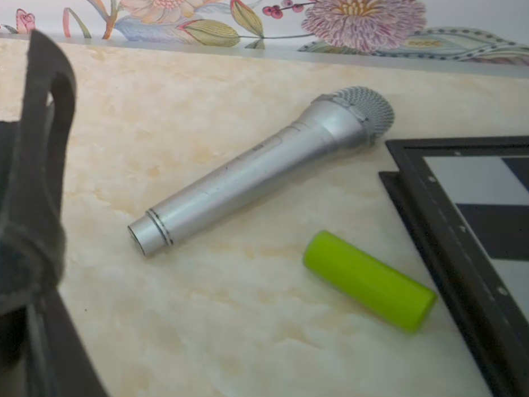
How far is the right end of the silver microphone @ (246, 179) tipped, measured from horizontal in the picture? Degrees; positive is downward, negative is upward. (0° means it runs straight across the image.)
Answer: -31
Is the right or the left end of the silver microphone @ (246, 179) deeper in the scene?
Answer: Right
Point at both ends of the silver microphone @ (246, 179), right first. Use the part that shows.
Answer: (382, 96) and (137, 245)
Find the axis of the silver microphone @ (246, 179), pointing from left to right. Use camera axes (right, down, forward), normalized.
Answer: x=0.76, y=-0.55, z=0.36
